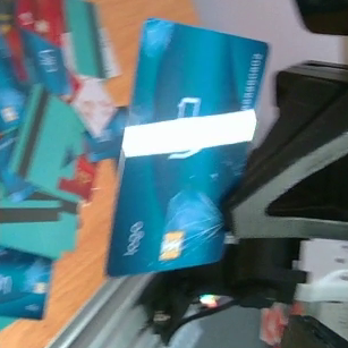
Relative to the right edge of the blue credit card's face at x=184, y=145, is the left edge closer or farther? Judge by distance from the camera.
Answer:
Closer.
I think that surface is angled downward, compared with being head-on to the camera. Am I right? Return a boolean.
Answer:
True
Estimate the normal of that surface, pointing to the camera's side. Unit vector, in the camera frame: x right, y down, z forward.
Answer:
(0.54, 0.29, -0.79)
